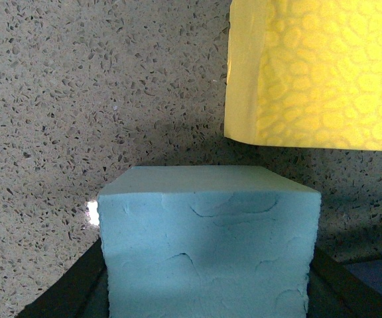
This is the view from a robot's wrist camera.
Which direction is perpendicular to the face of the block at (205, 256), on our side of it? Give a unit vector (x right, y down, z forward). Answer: (0.09, 0.16, -0.98)
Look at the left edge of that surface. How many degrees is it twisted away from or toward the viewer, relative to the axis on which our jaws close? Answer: 0°.
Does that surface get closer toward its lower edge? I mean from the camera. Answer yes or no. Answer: No.
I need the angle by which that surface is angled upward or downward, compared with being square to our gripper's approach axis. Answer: Upward by 20°.
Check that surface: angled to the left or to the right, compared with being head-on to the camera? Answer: To the right.
